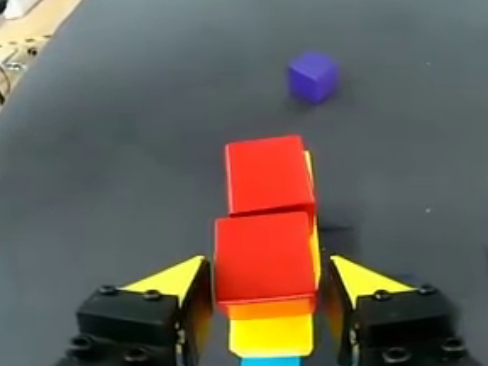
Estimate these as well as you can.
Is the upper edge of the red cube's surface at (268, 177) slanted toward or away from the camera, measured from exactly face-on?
Away

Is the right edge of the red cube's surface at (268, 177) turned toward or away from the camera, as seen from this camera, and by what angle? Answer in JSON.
{"direction": "toward", "degrees": 5}

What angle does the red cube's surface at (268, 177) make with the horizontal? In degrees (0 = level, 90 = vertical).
3°

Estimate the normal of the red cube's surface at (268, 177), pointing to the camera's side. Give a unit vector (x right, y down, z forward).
x=-0.14, y=-0.49, z=-0.86

